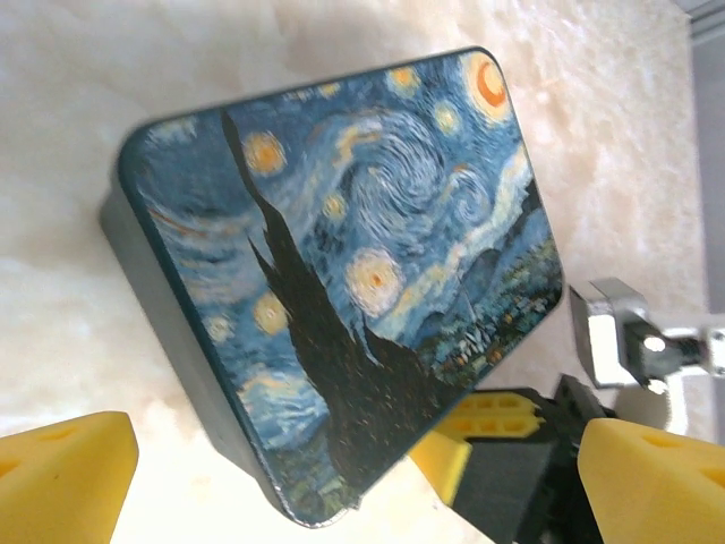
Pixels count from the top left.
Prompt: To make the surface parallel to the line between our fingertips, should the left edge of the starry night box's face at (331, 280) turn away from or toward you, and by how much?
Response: Turn it 36° away from me

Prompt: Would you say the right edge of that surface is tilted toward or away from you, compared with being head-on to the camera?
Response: Away from me

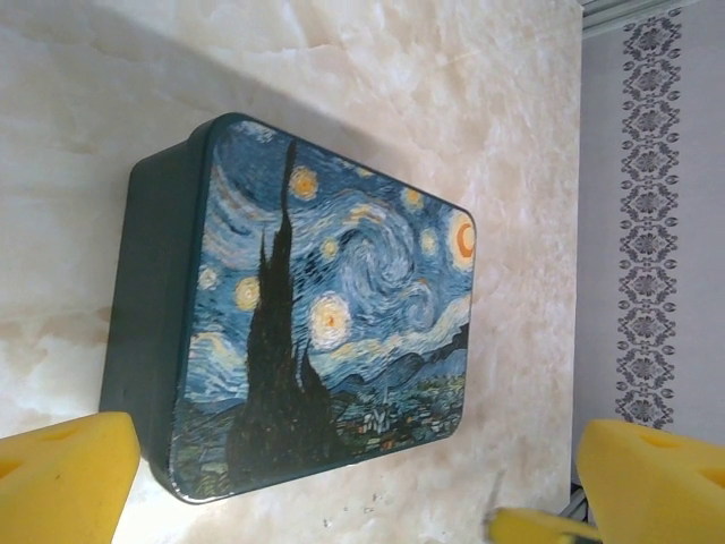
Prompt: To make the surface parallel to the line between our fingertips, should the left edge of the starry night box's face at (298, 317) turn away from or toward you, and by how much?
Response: Turn it 46° away from me

